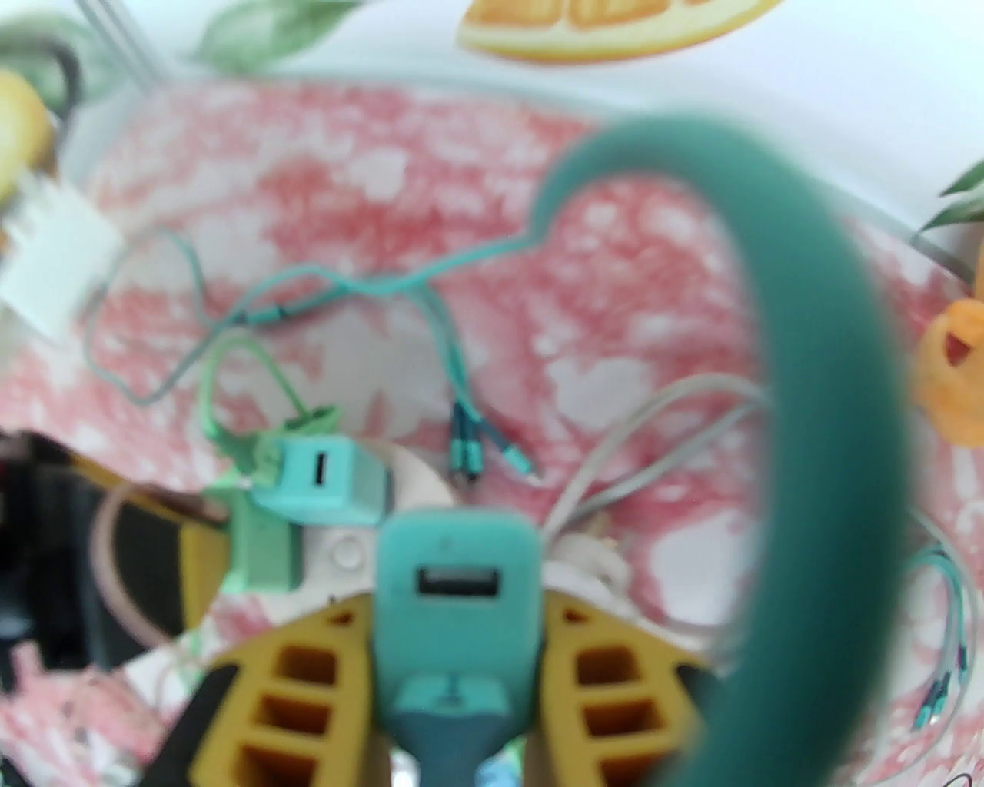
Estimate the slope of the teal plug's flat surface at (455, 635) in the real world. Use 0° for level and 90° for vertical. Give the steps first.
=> Normal (right, down, forward): (0.01, -0.23, -0.97)
Up: (-0.09, -0.28, -0.95)
Result: 7 deg
